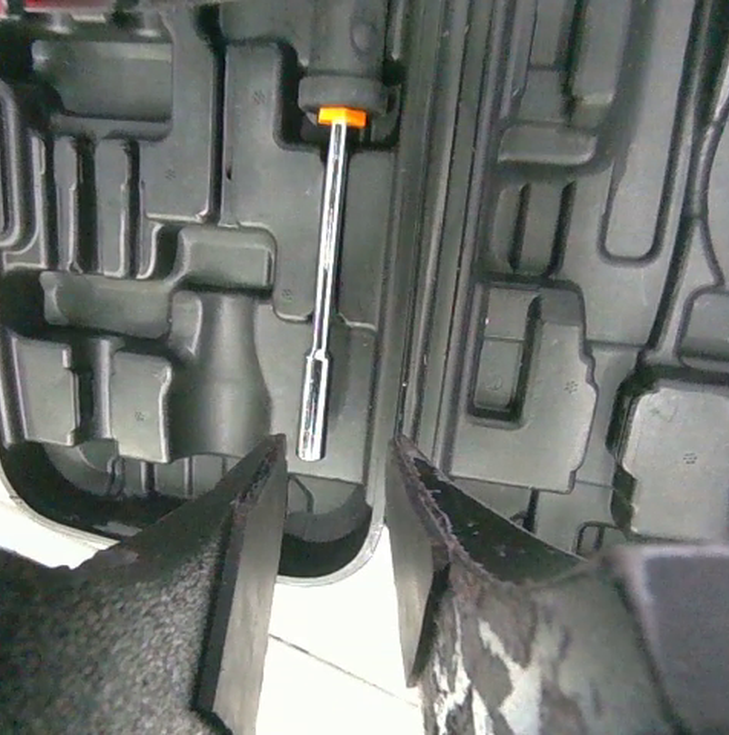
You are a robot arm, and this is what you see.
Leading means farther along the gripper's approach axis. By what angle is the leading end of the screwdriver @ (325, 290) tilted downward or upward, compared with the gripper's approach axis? 59 degrees upward.
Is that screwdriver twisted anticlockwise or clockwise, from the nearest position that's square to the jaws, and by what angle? 7 degrees clockwise.
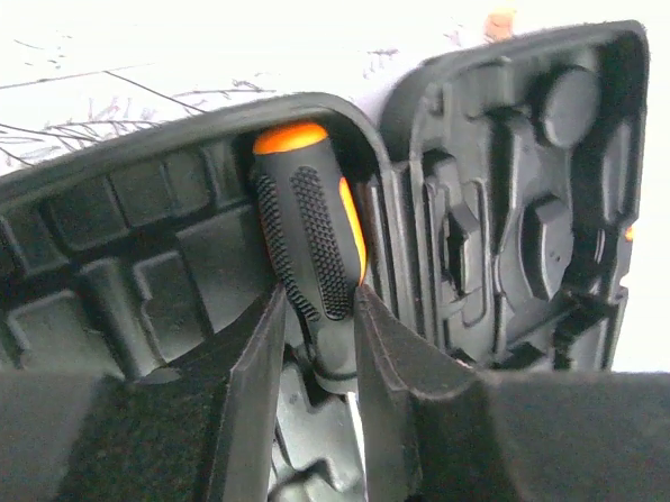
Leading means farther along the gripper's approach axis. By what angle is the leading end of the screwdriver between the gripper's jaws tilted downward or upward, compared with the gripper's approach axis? 67 degrees upward.
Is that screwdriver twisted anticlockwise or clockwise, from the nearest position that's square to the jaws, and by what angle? 11 degrees anticlockwise.
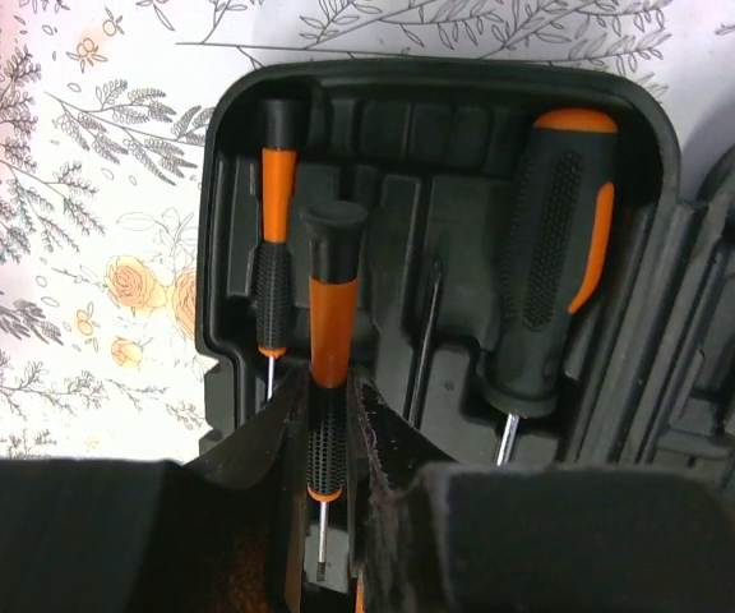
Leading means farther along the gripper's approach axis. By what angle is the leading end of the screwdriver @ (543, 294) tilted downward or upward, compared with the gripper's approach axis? 65 degrees upward.
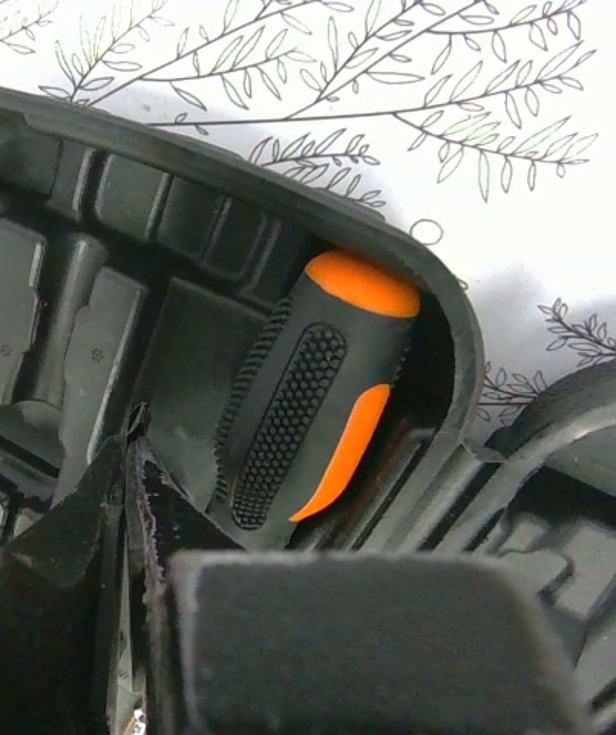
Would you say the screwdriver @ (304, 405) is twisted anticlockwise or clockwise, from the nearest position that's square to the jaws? Clockwise.
